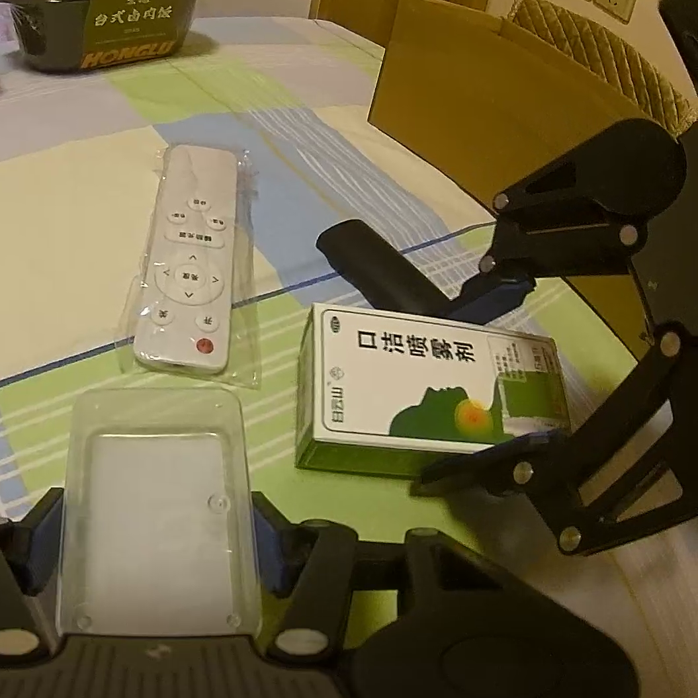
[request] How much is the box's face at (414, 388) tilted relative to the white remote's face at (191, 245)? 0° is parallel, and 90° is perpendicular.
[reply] 11 degrees
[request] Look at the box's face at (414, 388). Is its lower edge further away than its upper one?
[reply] No
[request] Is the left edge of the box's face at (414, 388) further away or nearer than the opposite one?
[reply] Nearer
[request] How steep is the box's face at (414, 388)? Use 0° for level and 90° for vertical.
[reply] 13 degrees
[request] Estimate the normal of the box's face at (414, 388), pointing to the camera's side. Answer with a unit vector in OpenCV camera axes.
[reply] (0.22, -0.49, -0.85)
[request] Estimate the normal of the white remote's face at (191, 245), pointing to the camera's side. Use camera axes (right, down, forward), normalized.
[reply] (0.38, -0.51, -0.77)
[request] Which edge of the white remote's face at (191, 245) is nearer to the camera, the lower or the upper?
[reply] Lower
